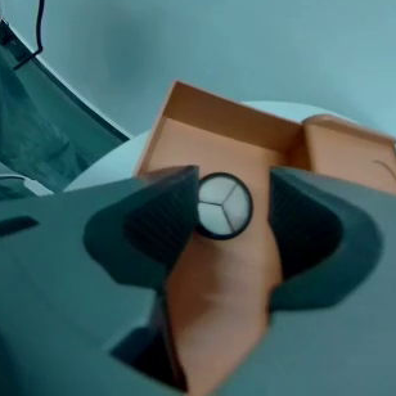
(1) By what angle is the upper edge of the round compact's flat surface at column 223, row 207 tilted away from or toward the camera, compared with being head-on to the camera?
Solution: 7° away
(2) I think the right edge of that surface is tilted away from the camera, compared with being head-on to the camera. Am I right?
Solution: Yes
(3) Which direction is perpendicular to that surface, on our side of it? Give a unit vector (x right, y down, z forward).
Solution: (0.23, -0.14, -0.96)
